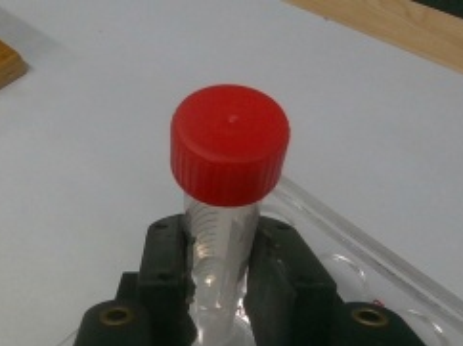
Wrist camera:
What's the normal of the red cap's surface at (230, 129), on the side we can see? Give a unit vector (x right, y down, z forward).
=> x=0.08, y=-0.58, z=-0.81
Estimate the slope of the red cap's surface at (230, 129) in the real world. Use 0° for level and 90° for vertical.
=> 5 degrees
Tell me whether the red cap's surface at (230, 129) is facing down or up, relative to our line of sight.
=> up
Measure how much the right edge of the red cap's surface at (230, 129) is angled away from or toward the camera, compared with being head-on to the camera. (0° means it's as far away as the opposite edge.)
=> 6 degrees away
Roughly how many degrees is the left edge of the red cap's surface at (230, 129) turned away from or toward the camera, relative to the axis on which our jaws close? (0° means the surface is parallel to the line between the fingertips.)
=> 2 degrees away
